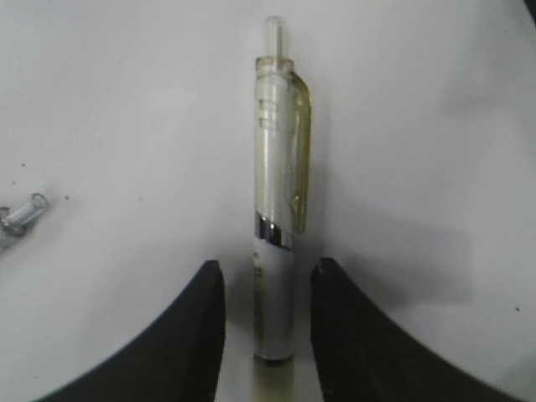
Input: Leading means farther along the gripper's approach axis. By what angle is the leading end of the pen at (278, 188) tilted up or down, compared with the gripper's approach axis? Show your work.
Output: Ends: upper (282, 17); lower (274, 361)
Axis, lower to upper (right, down, forward): x=0.02, y=-1.00, z=-0.07
Fingers: x=-0.02, y=-0.45, z=0.89
Result: up by 68 deg
